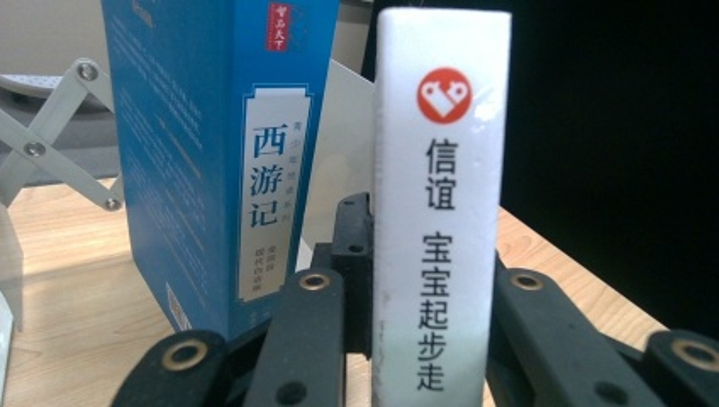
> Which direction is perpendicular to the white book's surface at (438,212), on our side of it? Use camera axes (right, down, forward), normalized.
x=-0.04, y=0.21, z=-0.98
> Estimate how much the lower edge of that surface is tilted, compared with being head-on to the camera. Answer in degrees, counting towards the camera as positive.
-14
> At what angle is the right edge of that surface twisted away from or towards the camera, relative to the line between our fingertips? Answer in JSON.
{"direction": "towards", "degrees": 2}
